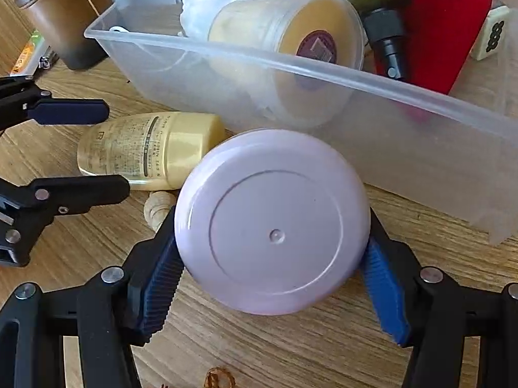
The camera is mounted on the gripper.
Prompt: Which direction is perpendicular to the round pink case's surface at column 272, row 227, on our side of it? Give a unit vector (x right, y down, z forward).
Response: (0.06, 0.16, -0.99)

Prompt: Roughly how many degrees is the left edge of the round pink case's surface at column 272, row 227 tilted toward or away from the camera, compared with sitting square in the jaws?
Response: 5° toward.

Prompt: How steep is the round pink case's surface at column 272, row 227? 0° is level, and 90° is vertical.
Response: 40°.

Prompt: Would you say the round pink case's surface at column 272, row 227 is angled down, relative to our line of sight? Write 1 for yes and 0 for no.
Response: 1

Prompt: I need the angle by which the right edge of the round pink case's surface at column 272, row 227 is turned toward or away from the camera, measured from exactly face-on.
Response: 6° away.

